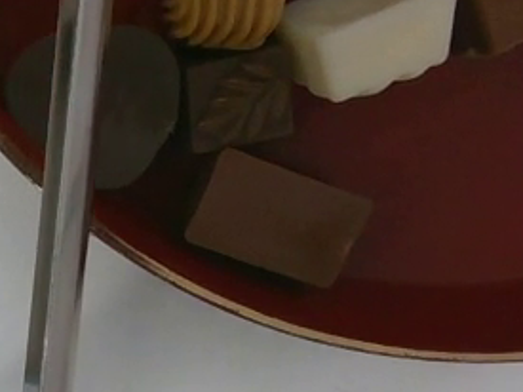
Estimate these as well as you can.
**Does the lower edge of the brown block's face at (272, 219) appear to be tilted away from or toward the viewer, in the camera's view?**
Away

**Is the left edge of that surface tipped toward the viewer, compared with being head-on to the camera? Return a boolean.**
True

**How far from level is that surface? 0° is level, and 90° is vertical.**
1 degree

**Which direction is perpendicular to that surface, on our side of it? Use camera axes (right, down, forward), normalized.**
(0.34, 0.21, -0.92)

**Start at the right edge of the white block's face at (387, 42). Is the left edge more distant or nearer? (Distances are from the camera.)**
Nearer

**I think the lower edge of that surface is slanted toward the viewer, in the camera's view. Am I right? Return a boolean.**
False

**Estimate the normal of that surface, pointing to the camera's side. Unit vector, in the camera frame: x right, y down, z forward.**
(0.34, 0.32, -0.88)

